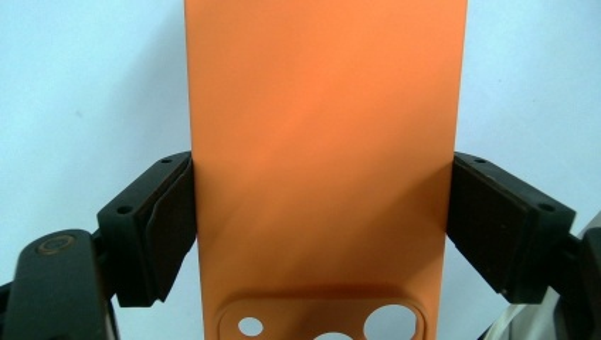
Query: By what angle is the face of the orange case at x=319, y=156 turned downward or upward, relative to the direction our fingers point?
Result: Upward by 7 degrees
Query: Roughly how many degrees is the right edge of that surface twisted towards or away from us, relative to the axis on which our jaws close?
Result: Away from us by 1 degree
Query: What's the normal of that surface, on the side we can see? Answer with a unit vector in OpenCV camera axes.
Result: (0.02, 0.18, -0.98)
